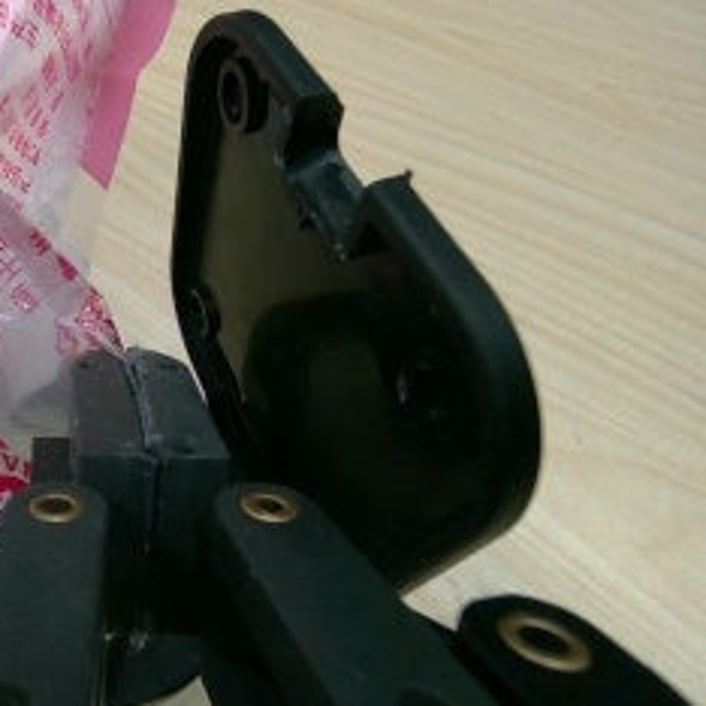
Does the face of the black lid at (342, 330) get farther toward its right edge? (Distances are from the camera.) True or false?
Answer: False.
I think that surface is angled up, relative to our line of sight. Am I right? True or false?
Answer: False.
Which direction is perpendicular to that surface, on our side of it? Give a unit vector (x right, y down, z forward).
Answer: x=-0.86, y=0.28, z=-0.43
